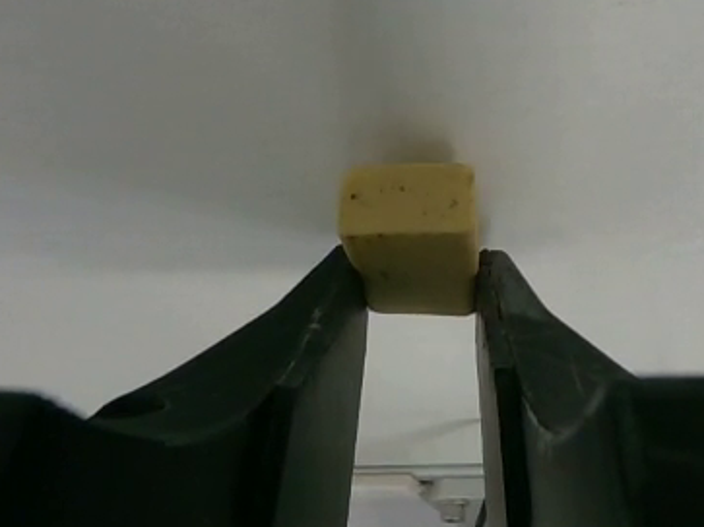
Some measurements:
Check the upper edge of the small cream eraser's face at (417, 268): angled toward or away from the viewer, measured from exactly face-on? Toward
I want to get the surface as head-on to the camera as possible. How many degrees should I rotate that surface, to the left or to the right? Turn it 6° right
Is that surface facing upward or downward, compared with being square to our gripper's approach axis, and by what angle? 9° down
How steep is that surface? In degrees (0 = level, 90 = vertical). 5°
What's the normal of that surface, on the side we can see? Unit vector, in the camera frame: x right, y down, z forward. x=-0.08, y=0.92, z=-0.40
